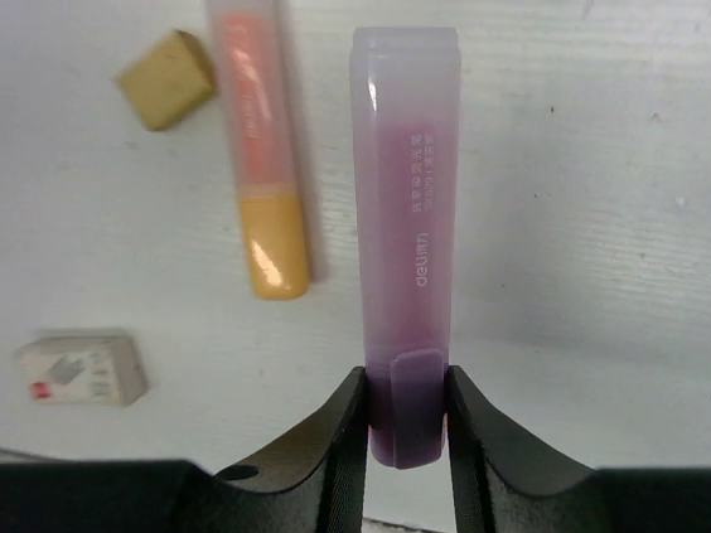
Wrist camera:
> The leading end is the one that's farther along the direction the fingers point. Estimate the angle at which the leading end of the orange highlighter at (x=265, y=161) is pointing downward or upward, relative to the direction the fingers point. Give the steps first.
Ends: upper (x=242, y=0); lower (x=285, y=299)
Axis, lower to upper (right, down, forward): [-0.10, -0.98, -0.17]
Fingers: [0.08, -0.71, 0.70]
Result: 55 degrees upward
